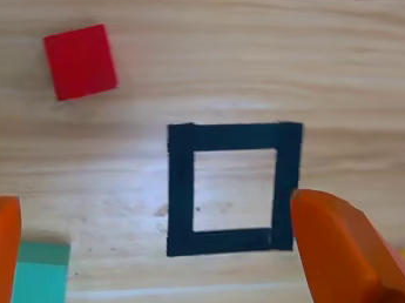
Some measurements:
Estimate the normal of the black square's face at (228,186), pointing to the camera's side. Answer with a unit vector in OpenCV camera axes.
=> (0.22, 0.16, -0.96)
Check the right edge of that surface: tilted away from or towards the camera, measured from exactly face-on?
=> Away from the camera.
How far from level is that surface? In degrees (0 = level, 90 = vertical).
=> 0°.
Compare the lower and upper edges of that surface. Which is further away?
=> The lower edge.
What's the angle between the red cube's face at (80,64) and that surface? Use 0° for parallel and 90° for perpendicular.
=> 1°.
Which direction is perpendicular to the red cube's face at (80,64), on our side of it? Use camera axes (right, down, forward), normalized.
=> (0.20, 0.16, -0.97)
